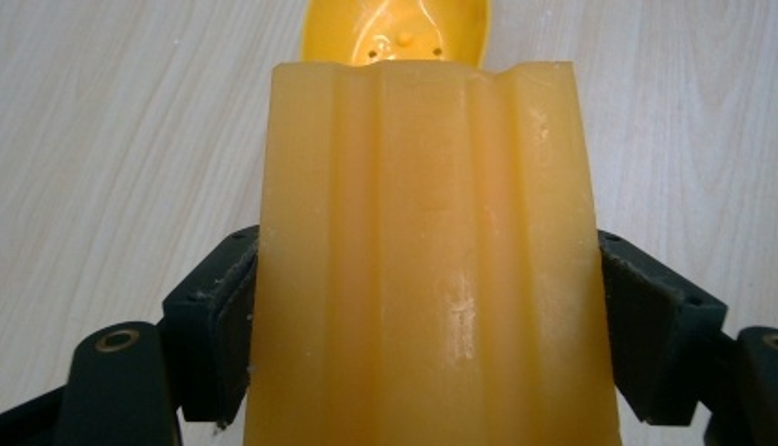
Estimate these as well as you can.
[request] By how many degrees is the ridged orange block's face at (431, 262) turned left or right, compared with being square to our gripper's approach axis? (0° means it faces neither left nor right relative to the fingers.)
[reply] 1° left
